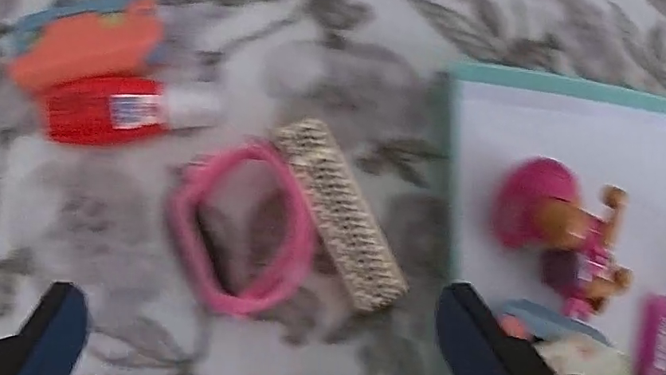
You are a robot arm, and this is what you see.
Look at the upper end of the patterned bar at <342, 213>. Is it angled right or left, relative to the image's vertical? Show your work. Ends: upper <300, 117>; lower <382, 310>
Result: Left.
